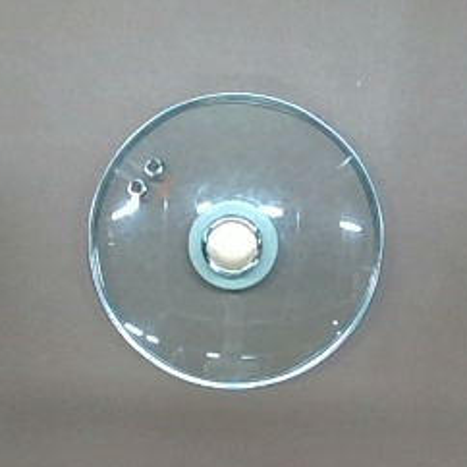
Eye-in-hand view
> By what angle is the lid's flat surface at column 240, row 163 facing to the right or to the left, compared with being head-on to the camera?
0 degrees
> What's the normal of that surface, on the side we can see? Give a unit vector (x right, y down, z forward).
(0.00, 0.00, -1.00)
